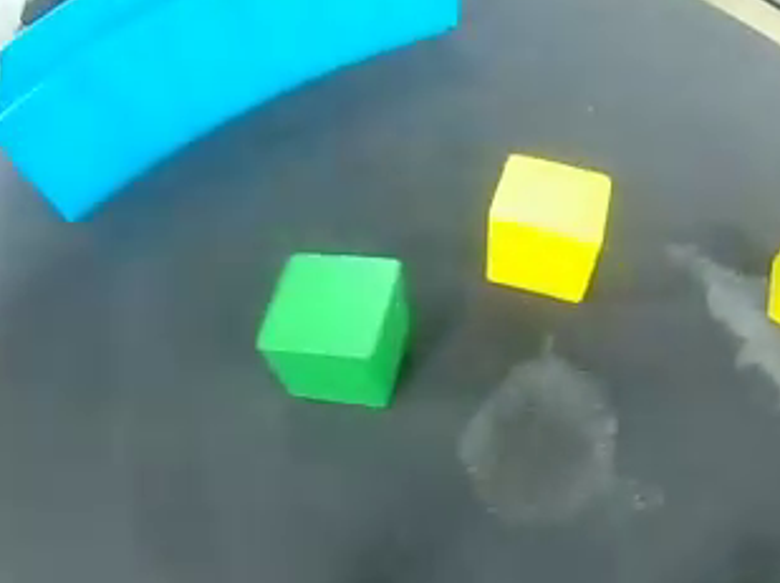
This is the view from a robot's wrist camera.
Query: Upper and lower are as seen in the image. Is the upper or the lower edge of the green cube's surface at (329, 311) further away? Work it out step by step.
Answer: Normal (right, down, forward): [-0.12, -0.53, -0.84]
Result: Upper
